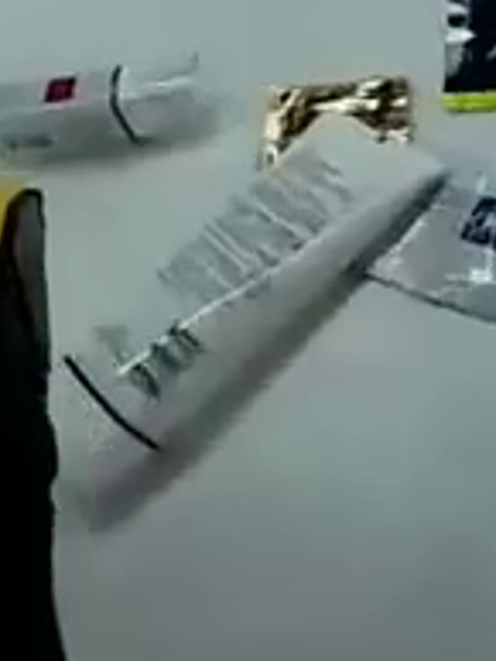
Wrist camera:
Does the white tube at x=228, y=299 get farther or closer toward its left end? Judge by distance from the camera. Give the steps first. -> Ends: left x=55, y=457; right x=399, y=127
Axis, right to left (right, down, forward): (-0.68, 0.72, -0.17)
Result: closer
